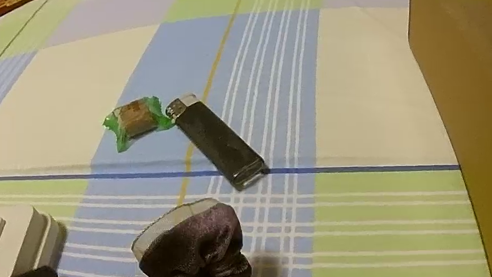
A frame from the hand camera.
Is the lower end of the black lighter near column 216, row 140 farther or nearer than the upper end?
nearer
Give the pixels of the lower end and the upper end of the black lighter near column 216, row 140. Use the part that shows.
column 256, row 182 and column 175, row 98
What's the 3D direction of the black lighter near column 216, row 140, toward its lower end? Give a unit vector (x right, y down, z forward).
(0.57, 0.55, -0.61)
